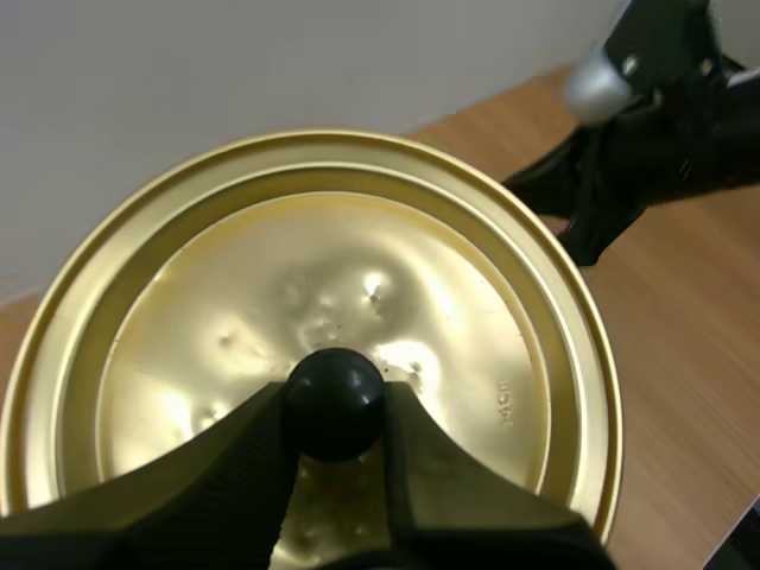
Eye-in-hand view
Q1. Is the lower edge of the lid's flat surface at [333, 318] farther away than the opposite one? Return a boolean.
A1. False

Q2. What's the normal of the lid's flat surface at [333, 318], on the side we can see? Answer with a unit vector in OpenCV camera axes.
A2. [0.08, -0.24, -0.97]

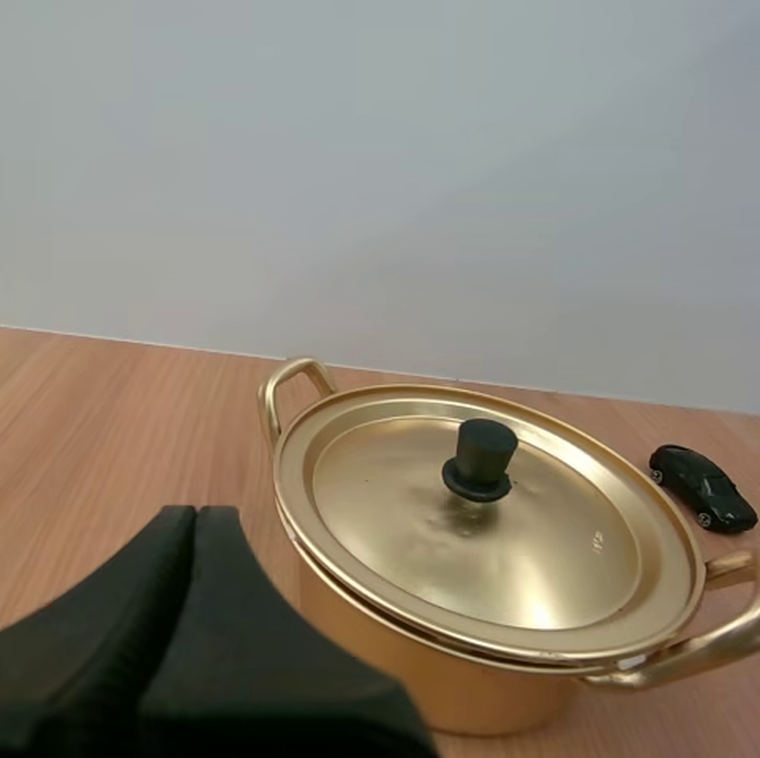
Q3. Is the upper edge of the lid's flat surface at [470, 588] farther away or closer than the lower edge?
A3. Farther away

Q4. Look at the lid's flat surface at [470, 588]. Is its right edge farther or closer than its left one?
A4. Farther

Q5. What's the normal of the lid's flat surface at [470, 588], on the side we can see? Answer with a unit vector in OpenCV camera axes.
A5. [0.16, -0.87, -0.46]

